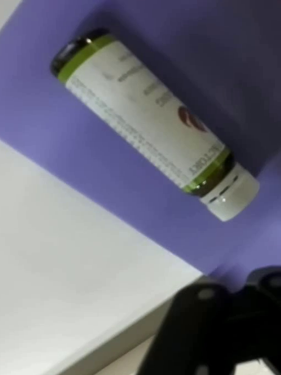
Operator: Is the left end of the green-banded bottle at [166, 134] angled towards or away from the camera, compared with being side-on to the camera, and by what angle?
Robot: 0 degrees.
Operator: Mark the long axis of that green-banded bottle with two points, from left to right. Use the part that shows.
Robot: [68, 43] and [245, 208]
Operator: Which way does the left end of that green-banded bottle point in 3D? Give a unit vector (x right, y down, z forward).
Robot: x=-0.73, y=-0.69, z=-0.05
